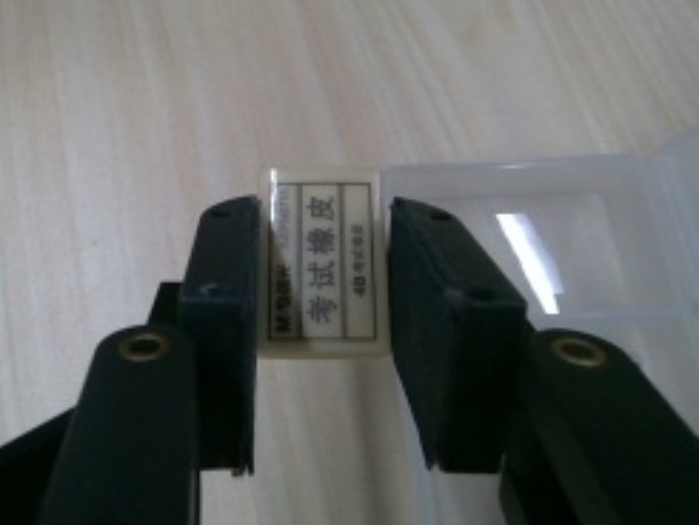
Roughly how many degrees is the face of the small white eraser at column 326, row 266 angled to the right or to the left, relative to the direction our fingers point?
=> to the right by 2 degrees
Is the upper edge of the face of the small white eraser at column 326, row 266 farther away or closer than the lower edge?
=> farther away
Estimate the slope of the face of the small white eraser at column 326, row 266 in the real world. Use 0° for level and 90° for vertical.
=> 6 degrees
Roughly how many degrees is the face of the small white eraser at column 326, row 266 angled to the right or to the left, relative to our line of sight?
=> to the right by 8 degrees
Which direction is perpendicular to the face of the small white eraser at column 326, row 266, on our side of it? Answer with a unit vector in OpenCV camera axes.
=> (0.17, -0.20, -0.97)
